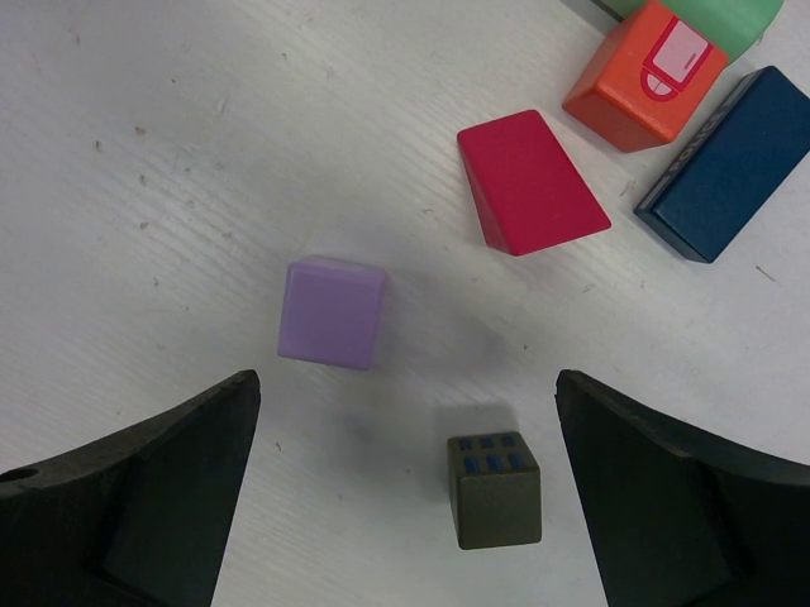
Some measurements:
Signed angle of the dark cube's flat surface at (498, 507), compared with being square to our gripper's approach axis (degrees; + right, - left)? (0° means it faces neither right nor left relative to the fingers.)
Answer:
2
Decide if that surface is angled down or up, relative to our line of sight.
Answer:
Down.
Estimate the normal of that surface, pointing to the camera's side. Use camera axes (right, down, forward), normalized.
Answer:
[0.00, 0.18, -0.98]
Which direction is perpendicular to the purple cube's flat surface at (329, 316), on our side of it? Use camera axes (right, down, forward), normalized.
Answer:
[0.02, 0.13, -0.99]
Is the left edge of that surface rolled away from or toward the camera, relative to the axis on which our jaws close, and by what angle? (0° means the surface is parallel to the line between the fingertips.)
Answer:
2° toward.
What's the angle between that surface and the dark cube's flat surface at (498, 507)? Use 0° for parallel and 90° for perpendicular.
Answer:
3°.
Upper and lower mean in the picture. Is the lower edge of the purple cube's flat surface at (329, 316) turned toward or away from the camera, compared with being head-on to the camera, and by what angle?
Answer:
9° away.
